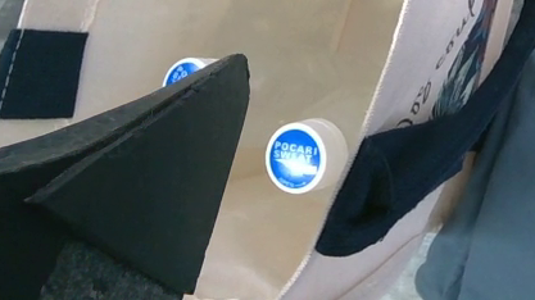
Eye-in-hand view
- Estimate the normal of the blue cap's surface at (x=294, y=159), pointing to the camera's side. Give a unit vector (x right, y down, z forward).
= x=-0.49, y=0.07, z=-0.87
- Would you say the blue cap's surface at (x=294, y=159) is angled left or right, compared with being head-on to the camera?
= Left.
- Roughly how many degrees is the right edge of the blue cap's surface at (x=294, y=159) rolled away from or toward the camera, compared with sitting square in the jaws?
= Toward by 14 deg.
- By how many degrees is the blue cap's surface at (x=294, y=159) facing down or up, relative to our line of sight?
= Down by 6 deg.
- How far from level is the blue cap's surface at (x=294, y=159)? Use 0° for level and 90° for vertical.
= 2 deg.
